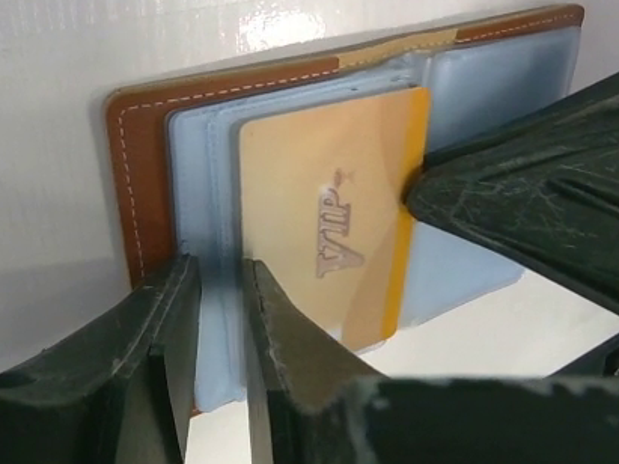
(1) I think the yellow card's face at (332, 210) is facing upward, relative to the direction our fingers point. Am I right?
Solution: Yes
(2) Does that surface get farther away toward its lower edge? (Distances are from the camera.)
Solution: Yes
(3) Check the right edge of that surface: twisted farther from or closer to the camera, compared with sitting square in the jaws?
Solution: Farther
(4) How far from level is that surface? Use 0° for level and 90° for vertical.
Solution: 3 deg
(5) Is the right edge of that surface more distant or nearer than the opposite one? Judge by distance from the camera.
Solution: More distant
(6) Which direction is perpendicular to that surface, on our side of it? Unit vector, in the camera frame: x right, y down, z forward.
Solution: (0.53, 0.46, -0.71)
